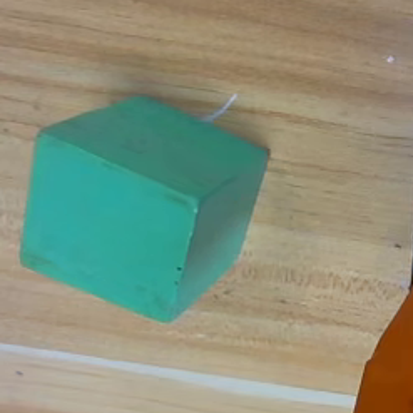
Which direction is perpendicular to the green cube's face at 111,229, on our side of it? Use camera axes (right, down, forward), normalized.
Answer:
[-0.45, 0.35, -0.82]
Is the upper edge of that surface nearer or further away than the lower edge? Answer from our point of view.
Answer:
nearer
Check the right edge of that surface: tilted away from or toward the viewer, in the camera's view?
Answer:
toward the viewer
